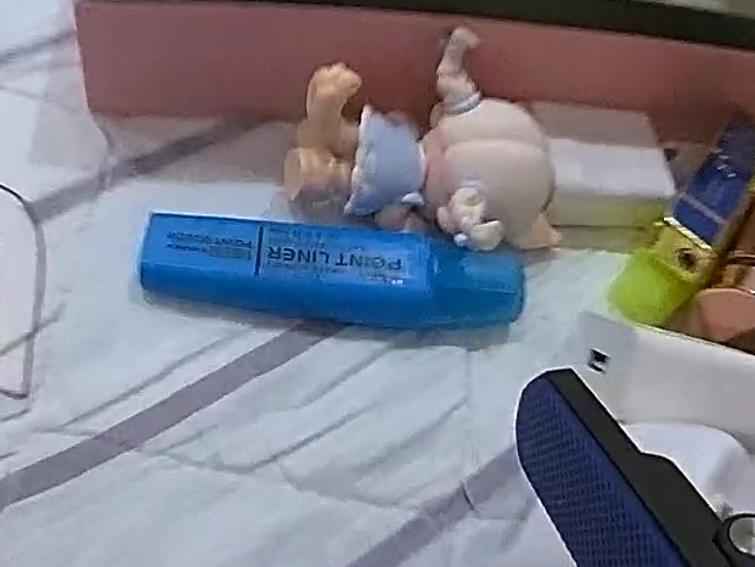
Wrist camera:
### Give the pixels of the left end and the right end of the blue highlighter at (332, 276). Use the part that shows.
(138, 247) and (525, 299)

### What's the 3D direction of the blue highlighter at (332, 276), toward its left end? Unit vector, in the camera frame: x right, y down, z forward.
[-0.98, -0.13, -0.15]

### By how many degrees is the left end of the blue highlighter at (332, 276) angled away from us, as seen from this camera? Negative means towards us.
-6

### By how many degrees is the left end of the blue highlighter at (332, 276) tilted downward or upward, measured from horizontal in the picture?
8 degrees upward

